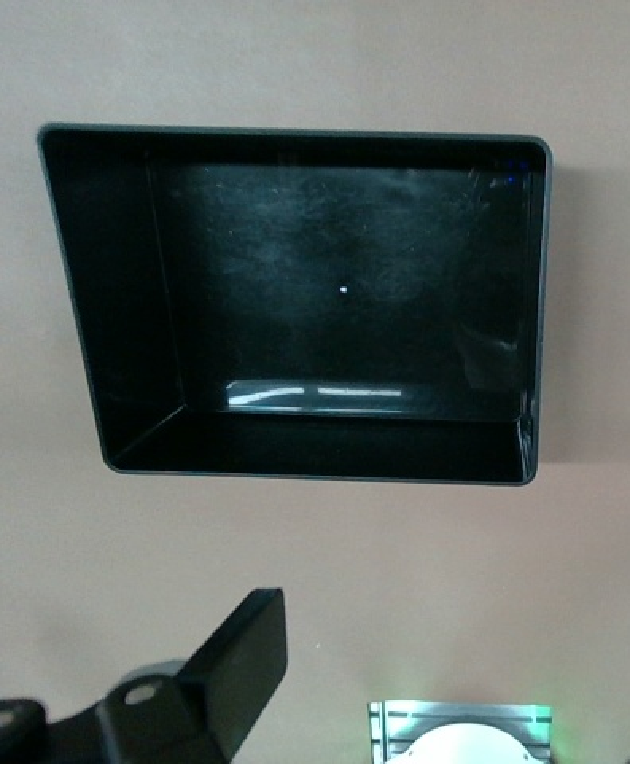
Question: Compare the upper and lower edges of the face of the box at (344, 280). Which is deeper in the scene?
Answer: lower

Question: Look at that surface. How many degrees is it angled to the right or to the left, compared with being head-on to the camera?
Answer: left by 16°

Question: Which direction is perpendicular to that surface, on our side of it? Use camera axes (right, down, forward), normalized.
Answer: [-0.30, 0.32, -0.90]

